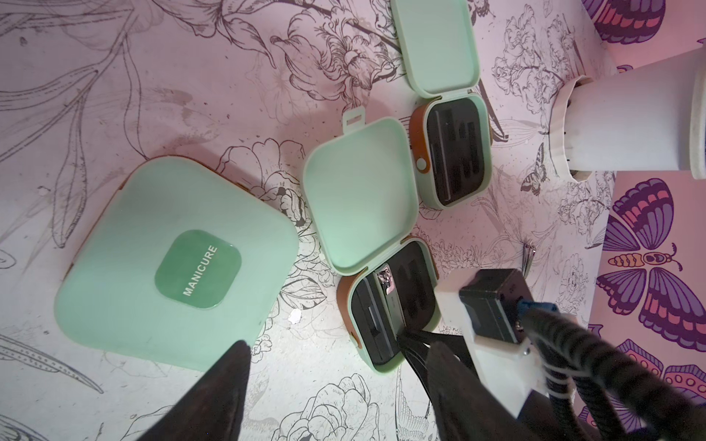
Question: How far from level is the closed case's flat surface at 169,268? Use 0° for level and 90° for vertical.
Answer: 0 deg

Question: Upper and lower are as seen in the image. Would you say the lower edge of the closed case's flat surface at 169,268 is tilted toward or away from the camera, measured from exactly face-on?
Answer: Away

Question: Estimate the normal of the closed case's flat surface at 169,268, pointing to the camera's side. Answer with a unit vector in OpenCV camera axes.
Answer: (0.53, 0.10, -0.84)

